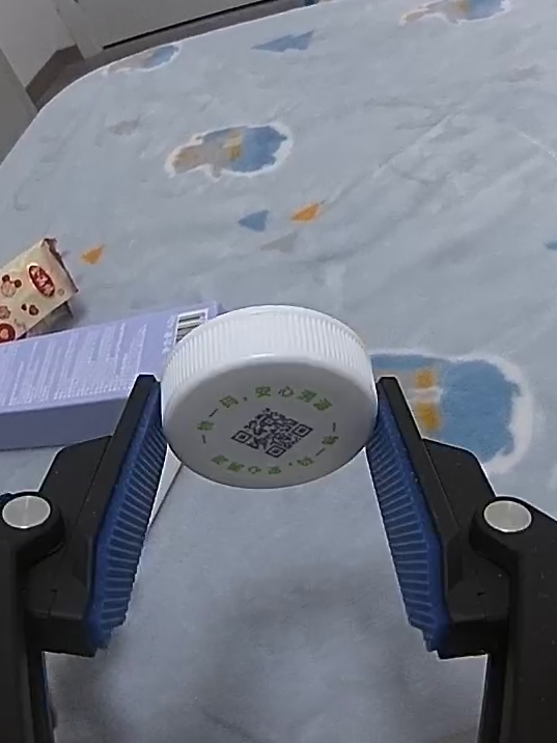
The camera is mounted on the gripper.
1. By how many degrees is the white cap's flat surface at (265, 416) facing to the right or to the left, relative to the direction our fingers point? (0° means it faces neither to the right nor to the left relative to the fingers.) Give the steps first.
Normal (right, down, forward): x=0.07, y=0.68, z=-0.73
Fingers: x=-0.02, y=-0.46, z=0.89
Result: To the right by 4 deg
